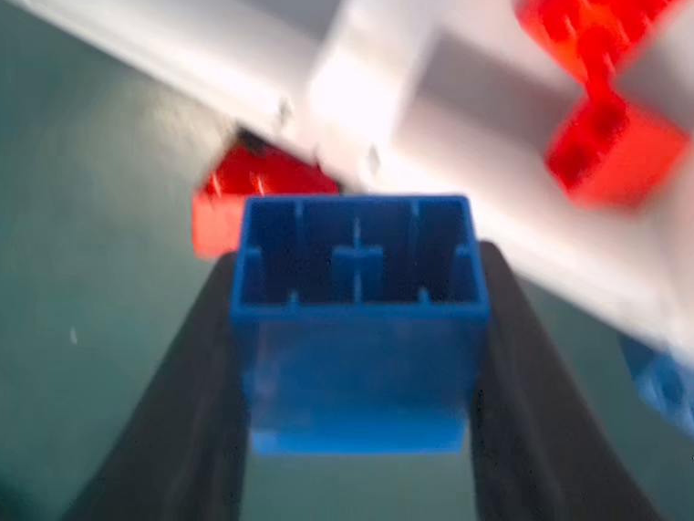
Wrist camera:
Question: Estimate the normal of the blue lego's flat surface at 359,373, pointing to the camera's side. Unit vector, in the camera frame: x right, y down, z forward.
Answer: [0.01, 0.79, -0.61]

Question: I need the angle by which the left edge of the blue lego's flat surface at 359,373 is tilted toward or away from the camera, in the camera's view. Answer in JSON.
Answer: {"direction": "toward", "degrees": 2}

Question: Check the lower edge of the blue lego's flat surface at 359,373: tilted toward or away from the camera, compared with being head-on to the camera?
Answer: away

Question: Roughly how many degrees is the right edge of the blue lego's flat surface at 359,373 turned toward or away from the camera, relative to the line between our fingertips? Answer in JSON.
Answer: {"direction": "toward", "degrees": 1}

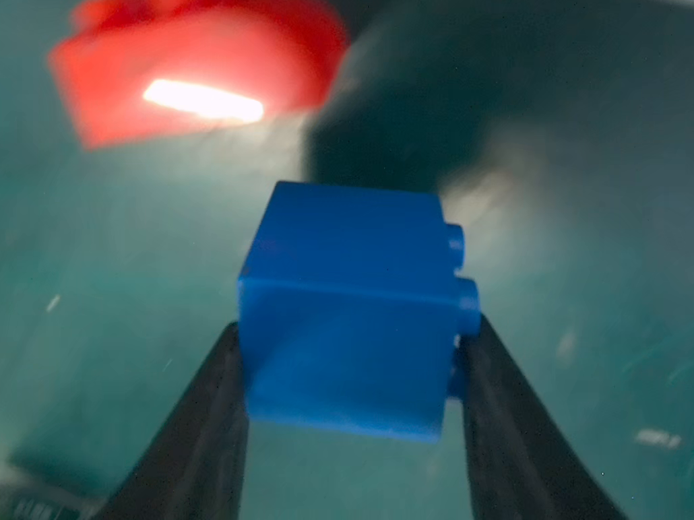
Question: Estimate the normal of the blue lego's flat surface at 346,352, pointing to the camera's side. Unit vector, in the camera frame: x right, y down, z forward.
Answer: [-0.03, 0.56, -0.83]

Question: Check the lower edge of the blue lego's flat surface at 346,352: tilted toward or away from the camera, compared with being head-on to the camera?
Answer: away

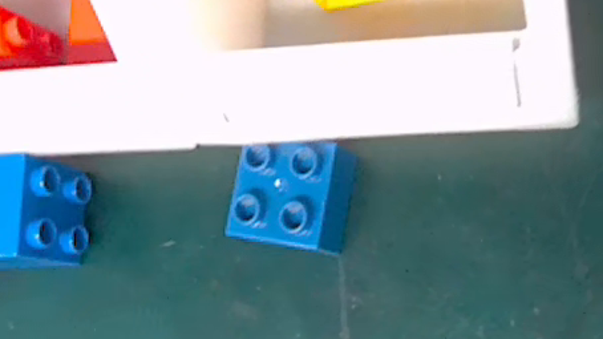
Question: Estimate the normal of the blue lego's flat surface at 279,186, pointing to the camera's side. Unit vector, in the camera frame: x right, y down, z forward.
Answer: [-0.36, -0.18, -0.91]

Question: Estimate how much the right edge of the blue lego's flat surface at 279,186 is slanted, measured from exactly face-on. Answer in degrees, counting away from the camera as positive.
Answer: -23

